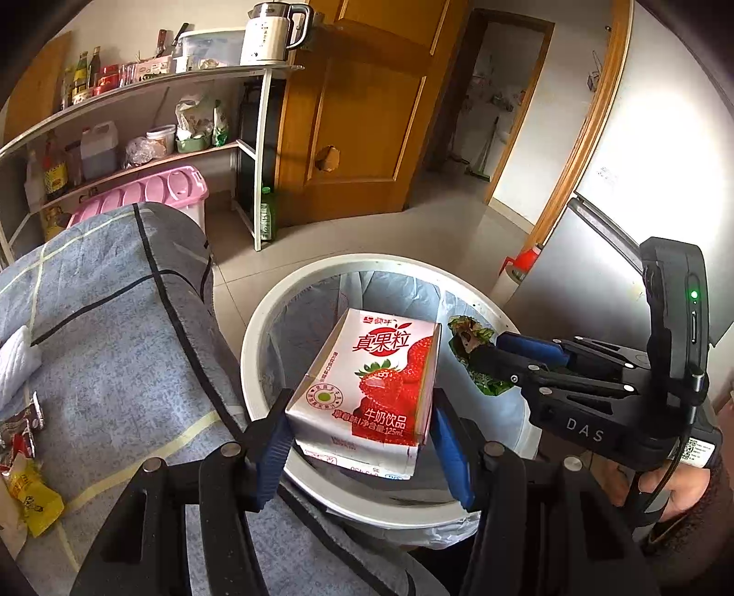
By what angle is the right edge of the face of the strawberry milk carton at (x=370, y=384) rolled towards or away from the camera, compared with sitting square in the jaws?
0°
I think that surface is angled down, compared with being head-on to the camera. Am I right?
no
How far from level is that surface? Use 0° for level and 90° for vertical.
13°
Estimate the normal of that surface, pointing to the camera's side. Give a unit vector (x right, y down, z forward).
x=0.01, y=-0.80, z=-0.59
